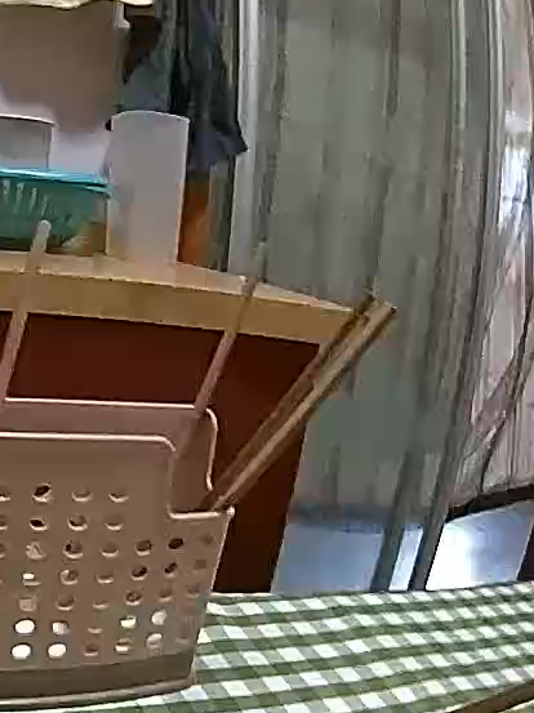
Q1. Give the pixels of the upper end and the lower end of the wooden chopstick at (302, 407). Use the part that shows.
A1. (388, 302) and (211, 510)

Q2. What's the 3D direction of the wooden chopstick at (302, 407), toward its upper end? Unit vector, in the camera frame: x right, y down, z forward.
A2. [0.58, -0.71, -0.40]

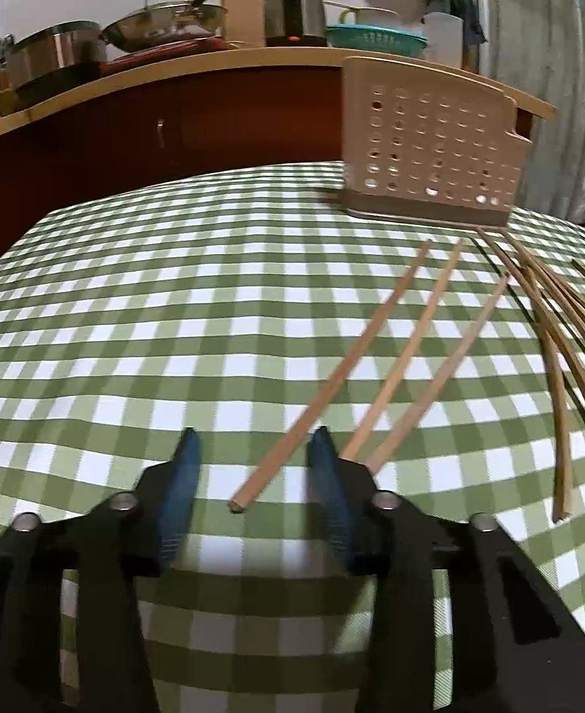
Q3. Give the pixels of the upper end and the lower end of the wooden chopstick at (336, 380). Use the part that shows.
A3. (429, 241) and (231, 511)

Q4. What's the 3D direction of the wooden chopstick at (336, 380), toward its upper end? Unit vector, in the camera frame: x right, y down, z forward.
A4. [0.55, -0.60, 0.58]

